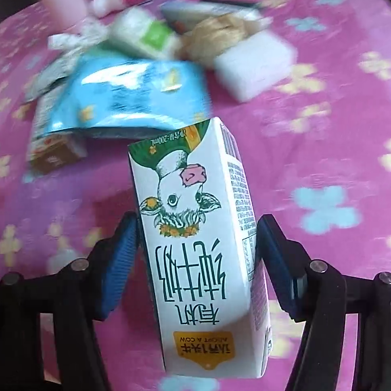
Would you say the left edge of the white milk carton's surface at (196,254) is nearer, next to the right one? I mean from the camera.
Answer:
No
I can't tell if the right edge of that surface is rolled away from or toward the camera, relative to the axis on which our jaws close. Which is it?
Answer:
Toward
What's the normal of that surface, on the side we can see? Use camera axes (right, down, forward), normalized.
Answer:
(-0.29, -0.13, -0.95)
